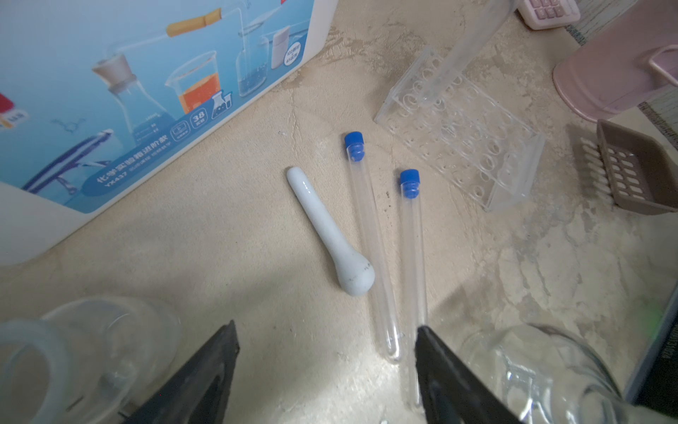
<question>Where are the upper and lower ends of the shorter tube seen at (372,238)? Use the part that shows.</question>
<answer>(352,132) and (396,361)</answer>
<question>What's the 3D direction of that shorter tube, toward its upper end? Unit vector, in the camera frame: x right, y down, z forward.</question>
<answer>[-0.17, -0.96, 0.24]</answer>
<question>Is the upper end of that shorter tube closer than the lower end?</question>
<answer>No</answer>
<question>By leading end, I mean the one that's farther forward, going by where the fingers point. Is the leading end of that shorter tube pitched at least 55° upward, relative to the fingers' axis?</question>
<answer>No</answer>
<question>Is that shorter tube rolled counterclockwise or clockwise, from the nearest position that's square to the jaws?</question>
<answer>Counterclockwise</answer>
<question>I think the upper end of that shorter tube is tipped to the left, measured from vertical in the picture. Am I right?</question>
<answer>Yes</answer>
